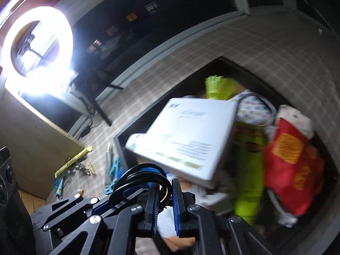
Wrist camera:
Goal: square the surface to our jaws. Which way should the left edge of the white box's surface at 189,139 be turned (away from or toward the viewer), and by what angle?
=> Turn it toward the viewer by 26 deg
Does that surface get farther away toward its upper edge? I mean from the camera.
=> Yes
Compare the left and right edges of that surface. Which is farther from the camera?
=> The left edge
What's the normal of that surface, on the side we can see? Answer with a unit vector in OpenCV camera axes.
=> (-0.40, -0.59, -0.70)
